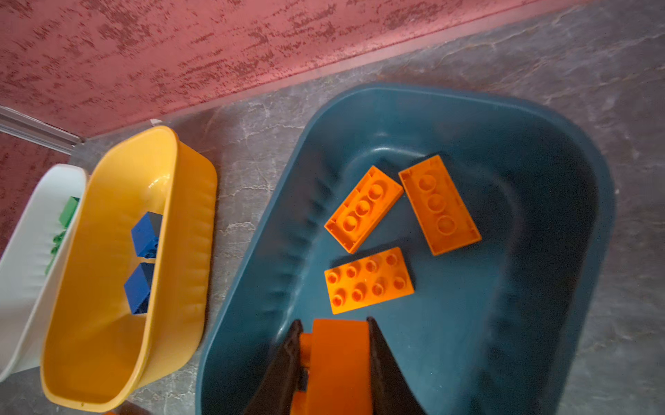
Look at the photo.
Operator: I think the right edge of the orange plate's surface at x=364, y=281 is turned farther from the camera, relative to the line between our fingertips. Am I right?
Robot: No
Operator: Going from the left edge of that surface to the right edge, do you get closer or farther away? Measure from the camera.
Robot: Closer
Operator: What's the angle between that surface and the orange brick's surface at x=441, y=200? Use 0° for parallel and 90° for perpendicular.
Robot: 7 degrees
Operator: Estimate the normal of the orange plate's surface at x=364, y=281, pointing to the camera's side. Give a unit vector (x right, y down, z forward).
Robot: x=-0.38, y=-0.25, z=-0.89
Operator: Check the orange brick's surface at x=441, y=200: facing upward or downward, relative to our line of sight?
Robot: Up
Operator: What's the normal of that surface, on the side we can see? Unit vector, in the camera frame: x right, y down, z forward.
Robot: x=-0.47, y=-0.18, z=-0.86
